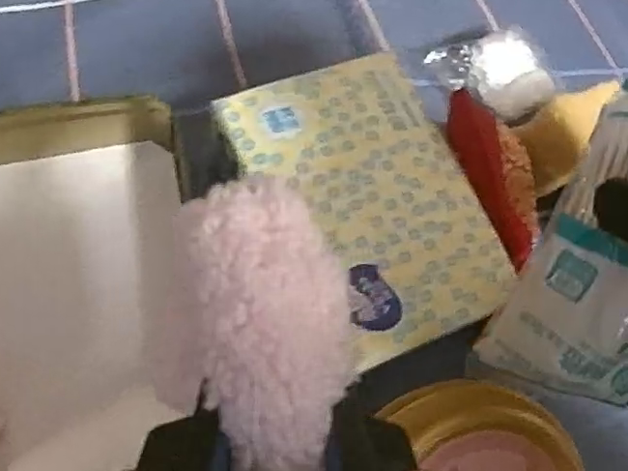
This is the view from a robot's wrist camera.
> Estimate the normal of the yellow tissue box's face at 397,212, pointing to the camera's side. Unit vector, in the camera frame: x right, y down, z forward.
x=0.17, y=-0.34, z=-0.92
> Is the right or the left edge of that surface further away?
Right
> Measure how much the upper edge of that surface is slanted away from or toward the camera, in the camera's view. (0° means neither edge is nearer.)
23 deg away
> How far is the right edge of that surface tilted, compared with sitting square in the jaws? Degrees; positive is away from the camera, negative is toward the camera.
6
